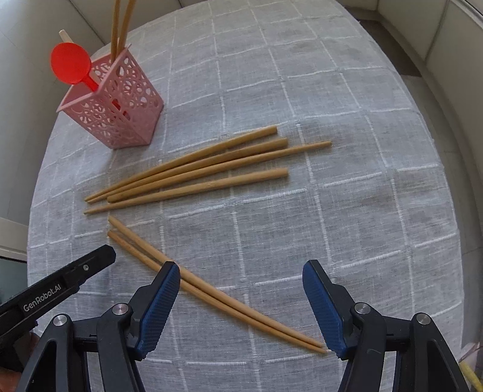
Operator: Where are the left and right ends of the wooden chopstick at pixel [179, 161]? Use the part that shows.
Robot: [85, 200] and [277, 129]
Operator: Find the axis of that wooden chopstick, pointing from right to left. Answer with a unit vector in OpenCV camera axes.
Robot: (-0.95, 0.28, 0.12)
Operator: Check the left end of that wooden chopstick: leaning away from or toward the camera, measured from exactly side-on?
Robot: Away.
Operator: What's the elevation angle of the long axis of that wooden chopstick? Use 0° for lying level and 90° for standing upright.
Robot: 0°.
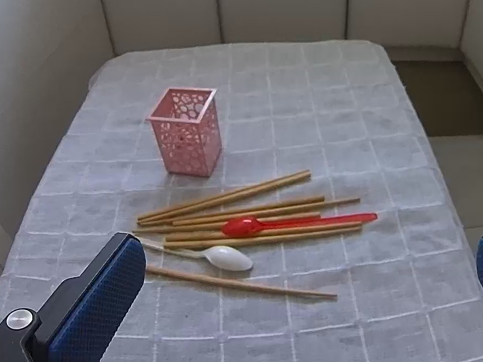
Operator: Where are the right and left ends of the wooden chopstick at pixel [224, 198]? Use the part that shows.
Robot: [311, 173] and [136, 220]
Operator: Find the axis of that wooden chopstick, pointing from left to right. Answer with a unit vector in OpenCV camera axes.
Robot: (0.96, -0.26, 0.09)
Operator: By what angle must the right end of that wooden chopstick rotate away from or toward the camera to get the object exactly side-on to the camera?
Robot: Turn it 2° toward the camera.
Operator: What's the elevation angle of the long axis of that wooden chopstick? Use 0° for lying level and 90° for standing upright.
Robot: 0°.
